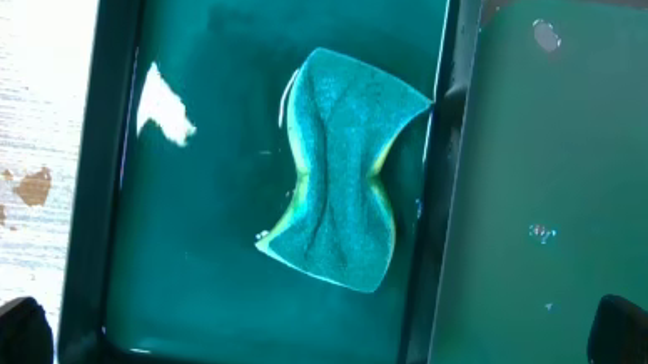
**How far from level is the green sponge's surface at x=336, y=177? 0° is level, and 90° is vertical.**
1 degree

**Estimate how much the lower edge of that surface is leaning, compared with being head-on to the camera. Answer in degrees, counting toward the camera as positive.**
-6

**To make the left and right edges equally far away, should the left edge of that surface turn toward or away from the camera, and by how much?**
0 degrees

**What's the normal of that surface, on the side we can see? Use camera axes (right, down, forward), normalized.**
x=-0.02, y=0.11, z=-0.99

